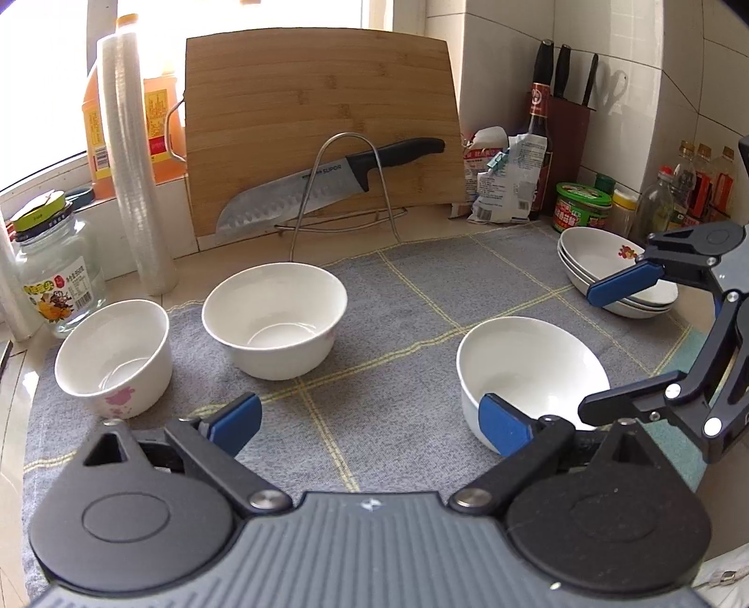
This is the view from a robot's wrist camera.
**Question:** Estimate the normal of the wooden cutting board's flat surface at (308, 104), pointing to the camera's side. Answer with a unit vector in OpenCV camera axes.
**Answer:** x=0.38, y=0.22, z=-0.90

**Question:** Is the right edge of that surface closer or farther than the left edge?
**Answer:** Farther

